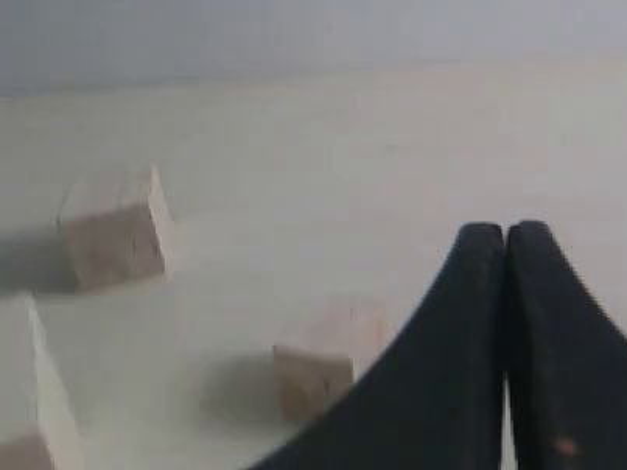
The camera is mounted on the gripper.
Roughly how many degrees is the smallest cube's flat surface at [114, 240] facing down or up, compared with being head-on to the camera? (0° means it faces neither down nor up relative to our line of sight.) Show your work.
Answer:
Normal (right, down, forward): [0.13, 0.54, -0.83]
Result: 33° down
